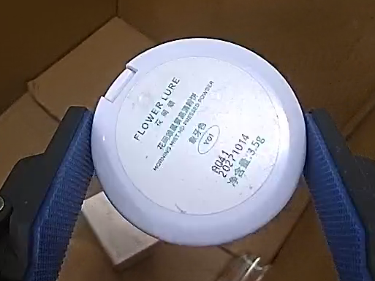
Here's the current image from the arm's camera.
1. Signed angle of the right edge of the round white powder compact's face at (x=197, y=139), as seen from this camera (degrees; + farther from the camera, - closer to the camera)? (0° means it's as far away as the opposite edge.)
-1
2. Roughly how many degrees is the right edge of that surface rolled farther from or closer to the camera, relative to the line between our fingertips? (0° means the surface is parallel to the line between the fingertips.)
Closer to the camera by 2°.
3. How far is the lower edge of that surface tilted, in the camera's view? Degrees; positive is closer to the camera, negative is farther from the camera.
12
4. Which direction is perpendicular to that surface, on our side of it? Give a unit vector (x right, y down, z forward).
x=-0.04, y=-0.21, z=-0.98
